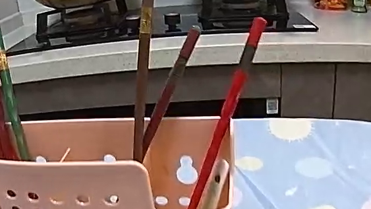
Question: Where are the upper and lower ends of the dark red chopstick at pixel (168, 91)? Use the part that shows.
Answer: (197, 26) and (140, 156)

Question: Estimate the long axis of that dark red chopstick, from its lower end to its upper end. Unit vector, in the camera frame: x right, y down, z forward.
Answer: (0.40, -0.91, -0.09)

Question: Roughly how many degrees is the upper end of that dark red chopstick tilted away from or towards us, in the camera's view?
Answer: towards by 5 degrees

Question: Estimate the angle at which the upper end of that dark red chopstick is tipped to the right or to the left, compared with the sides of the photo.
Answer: right by 24 degrees

